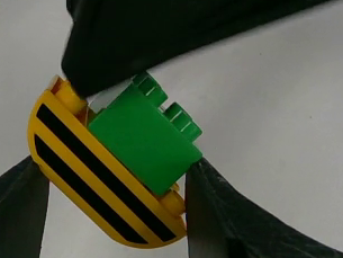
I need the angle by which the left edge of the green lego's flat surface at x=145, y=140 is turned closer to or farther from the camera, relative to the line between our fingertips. Closer by 2 degrees
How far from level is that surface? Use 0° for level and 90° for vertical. 32 degrees
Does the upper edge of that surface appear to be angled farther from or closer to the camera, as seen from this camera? Closer
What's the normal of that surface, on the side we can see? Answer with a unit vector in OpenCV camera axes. (0.12, 0.26, -0.96)
